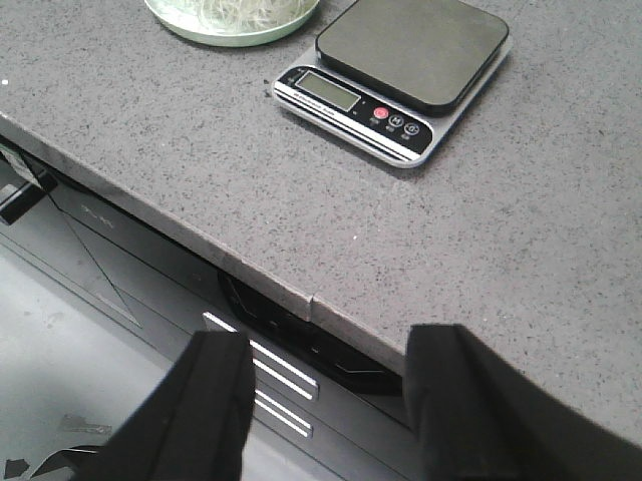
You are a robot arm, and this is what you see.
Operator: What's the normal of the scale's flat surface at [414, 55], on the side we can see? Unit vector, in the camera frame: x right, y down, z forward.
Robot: x=0.05, y=-0.50, z=-0.86
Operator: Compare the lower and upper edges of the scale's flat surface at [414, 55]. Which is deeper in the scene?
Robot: Upper
